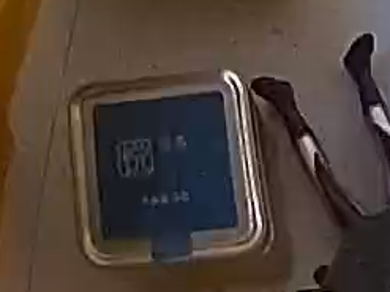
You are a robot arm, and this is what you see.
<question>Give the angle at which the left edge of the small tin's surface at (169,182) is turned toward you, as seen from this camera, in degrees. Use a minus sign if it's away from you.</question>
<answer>-14</answer>
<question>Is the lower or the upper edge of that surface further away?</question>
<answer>Upper</answer>
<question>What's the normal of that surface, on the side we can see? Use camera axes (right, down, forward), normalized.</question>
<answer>(-0.22, -0.26, -0.94)</answer>
